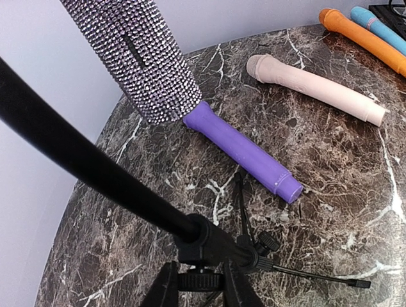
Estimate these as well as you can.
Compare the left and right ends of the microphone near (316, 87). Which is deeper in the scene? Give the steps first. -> Ends: right (383, 118); left (247, 62)
Axis, left to right (right, down, forward): [0.61, 0.48, -0.63]
Result: Left.
